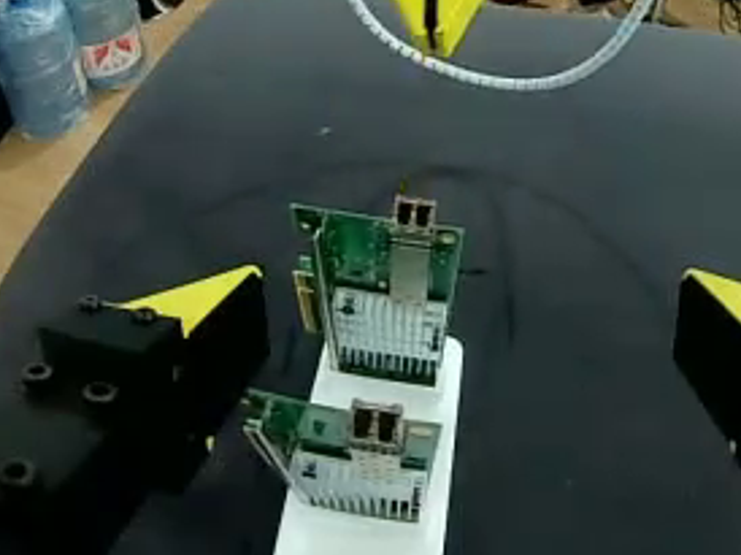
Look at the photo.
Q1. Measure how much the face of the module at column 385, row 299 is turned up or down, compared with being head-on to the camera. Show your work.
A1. Normal (right, down, forward): [-0.22, 0.78, -0.59]
Result: 55 degrees down

